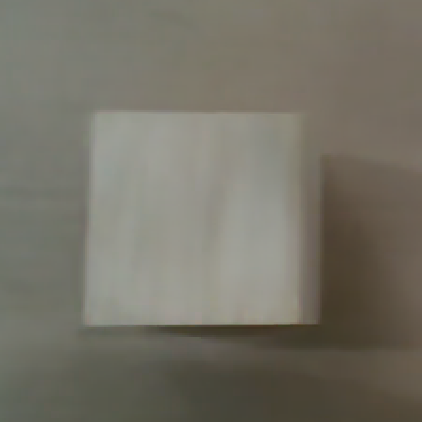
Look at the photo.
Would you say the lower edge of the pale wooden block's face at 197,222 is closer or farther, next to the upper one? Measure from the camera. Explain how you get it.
Normal (right, down, forward): (-0.20, -0.15, -0.97)
Result: Closer
